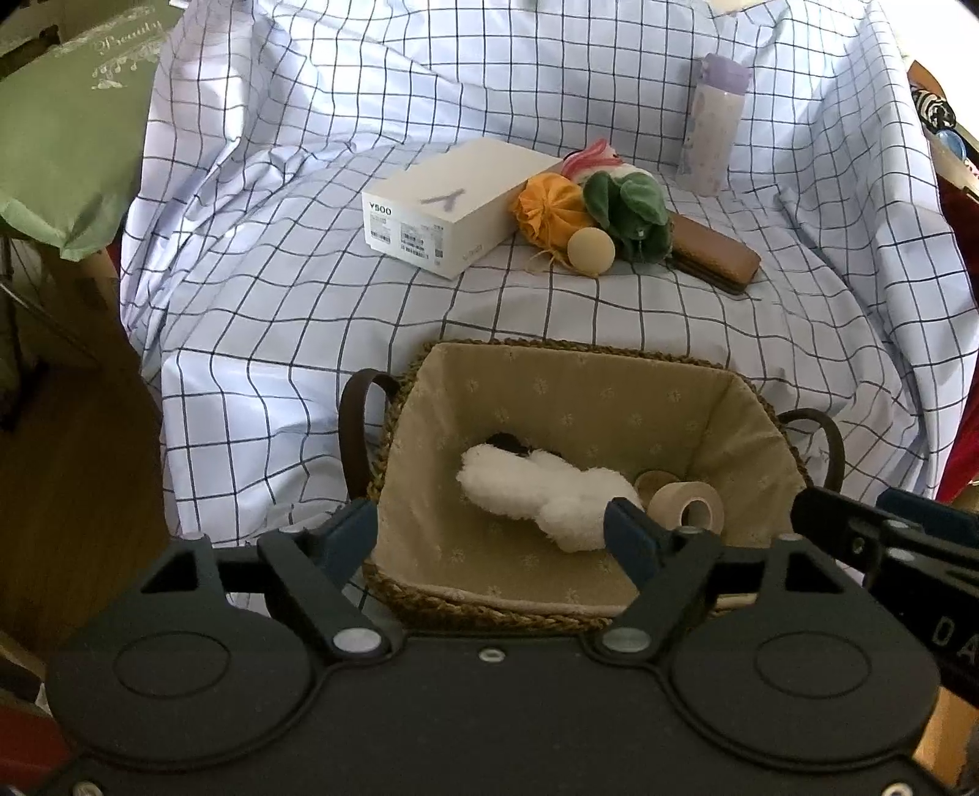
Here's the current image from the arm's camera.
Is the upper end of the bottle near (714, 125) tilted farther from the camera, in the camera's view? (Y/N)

N

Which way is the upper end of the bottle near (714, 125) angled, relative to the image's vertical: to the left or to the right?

To the right

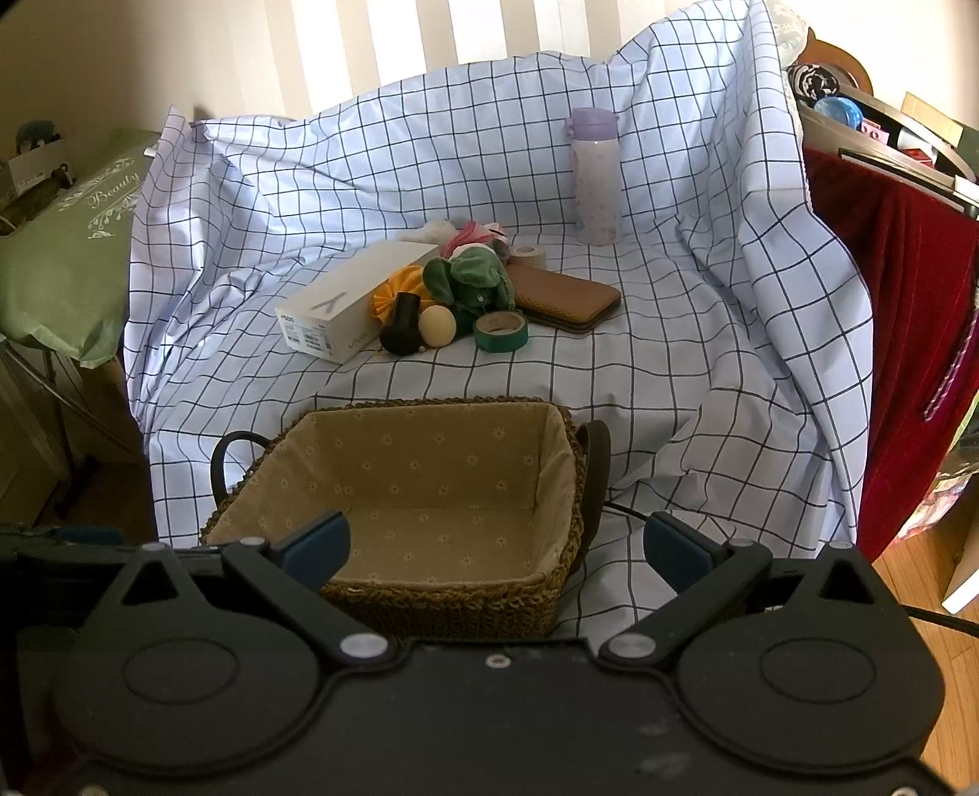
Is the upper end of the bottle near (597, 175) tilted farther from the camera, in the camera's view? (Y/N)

N

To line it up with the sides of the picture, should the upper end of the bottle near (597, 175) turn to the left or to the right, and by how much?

Turn it to the right by 3 degrees

